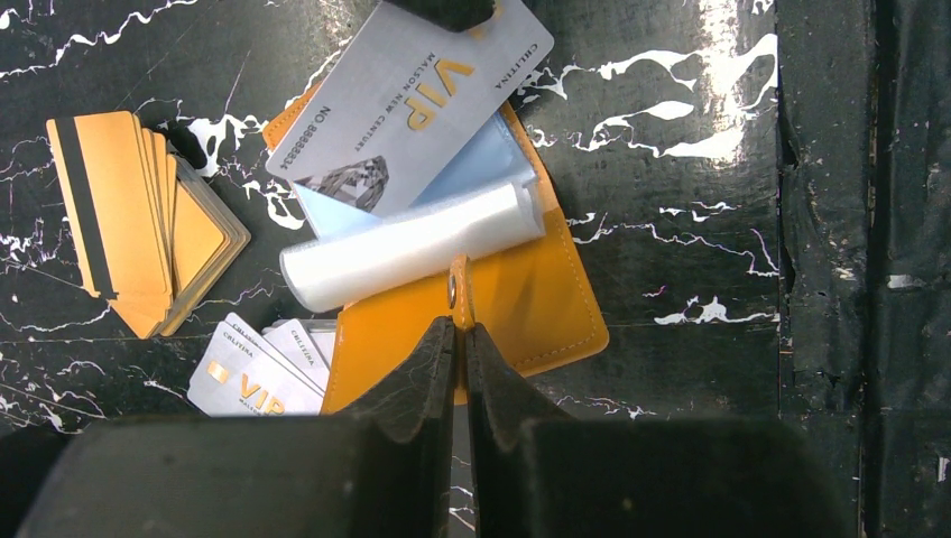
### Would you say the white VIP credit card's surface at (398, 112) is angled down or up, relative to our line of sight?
Down

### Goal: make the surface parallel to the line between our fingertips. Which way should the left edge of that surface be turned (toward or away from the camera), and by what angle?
Turn it away from the camera by 23°

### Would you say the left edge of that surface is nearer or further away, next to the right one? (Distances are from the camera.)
Nearer

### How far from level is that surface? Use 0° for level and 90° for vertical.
52°

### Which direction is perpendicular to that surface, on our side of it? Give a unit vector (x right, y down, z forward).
[0.40, 0.70, -0.60]

